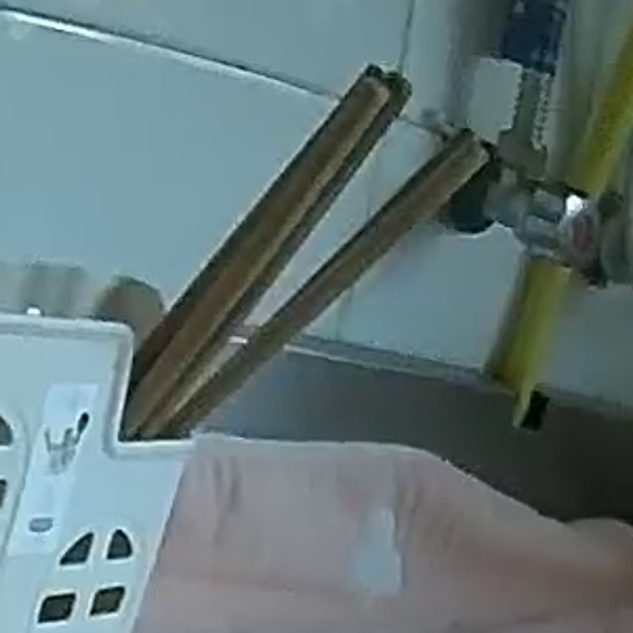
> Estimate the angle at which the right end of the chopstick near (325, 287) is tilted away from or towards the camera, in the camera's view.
8° towards the camera
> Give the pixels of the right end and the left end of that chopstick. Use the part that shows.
(482, 139) and (164, 436)
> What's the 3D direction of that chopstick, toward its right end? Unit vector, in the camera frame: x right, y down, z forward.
[0.73, -0.66, -0.15]
